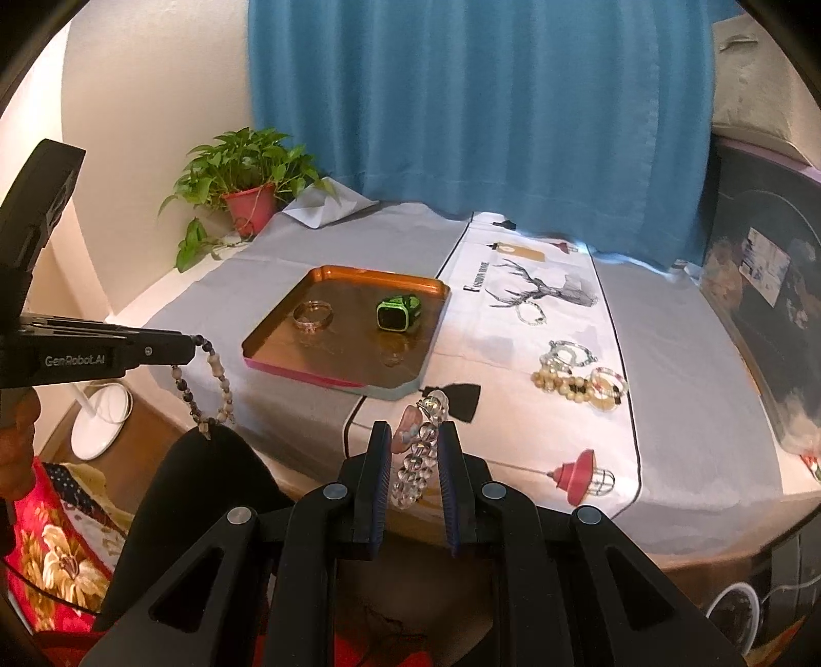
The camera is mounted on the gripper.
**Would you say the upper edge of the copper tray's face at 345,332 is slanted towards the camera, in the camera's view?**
No.

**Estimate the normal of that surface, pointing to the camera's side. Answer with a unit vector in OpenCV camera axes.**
(-0.01, -0.78, -0.63)

